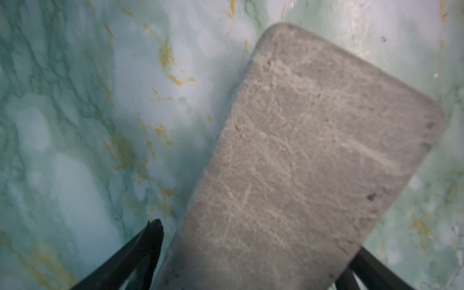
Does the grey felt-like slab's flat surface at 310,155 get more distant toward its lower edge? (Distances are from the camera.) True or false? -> True.
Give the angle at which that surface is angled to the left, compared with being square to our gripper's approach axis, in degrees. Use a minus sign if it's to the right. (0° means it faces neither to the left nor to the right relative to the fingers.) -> 6
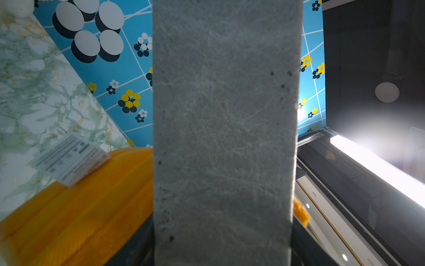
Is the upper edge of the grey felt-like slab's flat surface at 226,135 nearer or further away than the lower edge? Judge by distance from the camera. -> Nearer.
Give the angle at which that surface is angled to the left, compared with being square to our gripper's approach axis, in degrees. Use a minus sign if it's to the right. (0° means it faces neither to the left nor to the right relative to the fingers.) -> 2
